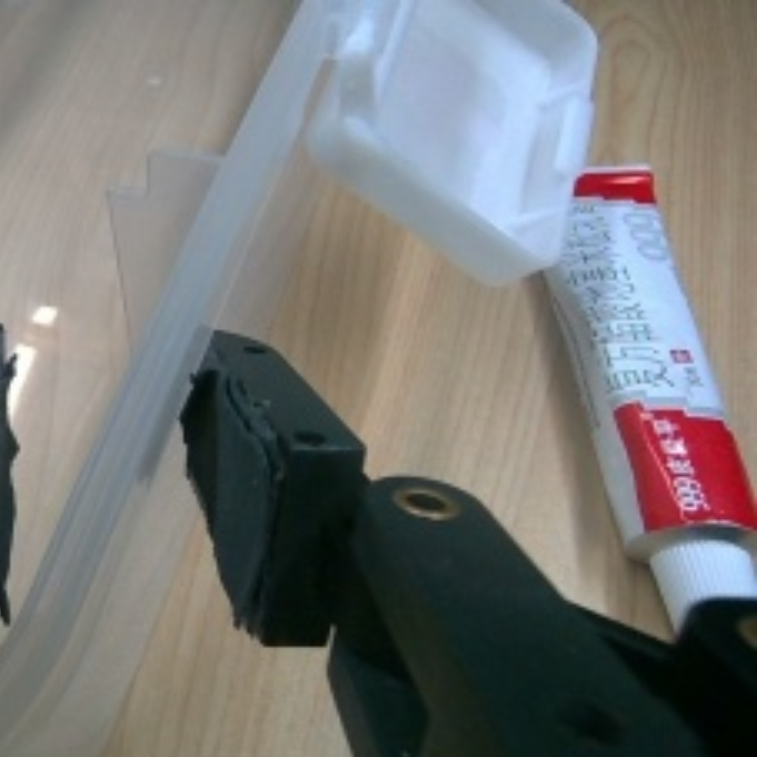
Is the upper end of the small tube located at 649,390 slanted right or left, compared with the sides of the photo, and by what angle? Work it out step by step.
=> Ends: upper 586,172; lower 719,629
Result: Left by 16°
